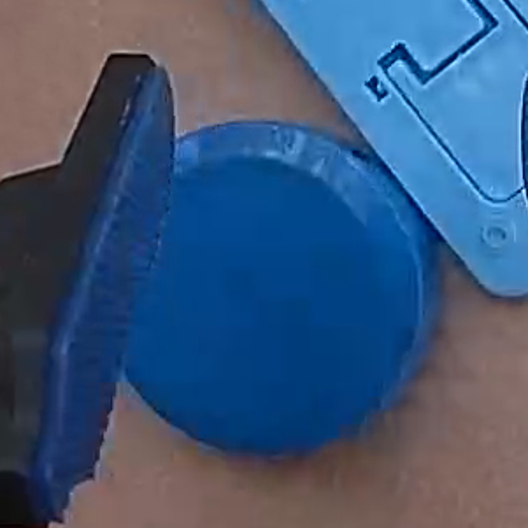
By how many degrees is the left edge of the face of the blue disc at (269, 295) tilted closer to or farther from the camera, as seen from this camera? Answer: 15° farther.
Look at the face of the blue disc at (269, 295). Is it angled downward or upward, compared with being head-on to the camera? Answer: Down.
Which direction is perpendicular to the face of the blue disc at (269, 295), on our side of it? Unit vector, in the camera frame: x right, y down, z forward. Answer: (-0.26, 0.16, -0.95)
